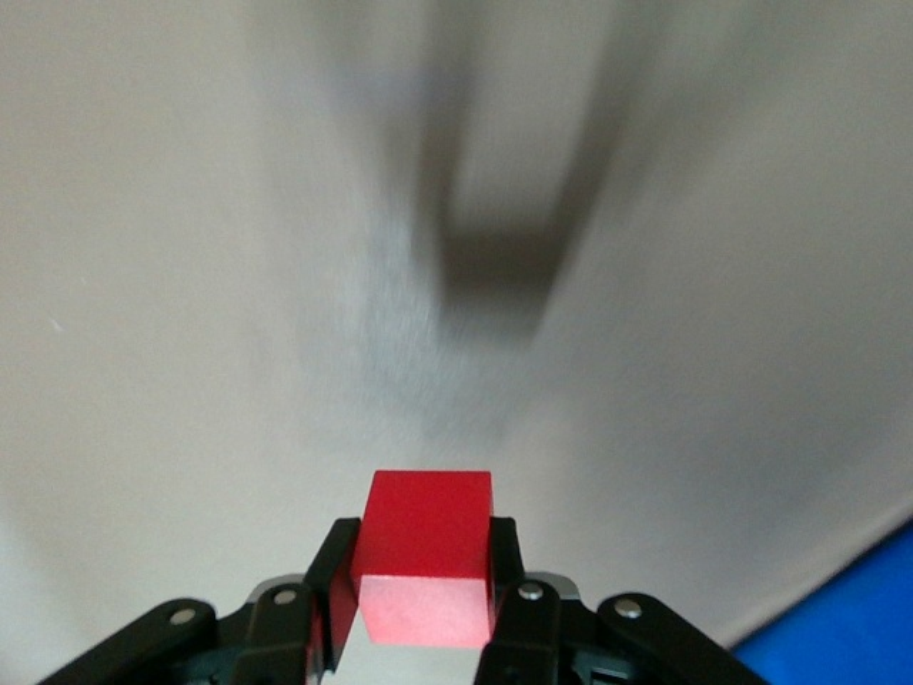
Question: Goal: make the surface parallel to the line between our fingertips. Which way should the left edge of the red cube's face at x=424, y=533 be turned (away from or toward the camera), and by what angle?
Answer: turn it toward the camera by 3°

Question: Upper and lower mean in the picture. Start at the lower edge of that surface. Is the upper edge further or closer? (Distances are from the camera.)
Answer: further

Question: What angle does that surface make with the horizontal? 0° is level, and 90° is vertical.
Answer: 85°

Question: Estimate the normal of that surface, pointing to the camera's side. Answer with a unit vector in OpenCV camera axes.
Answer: [-0.06, -0.83, -0.56]

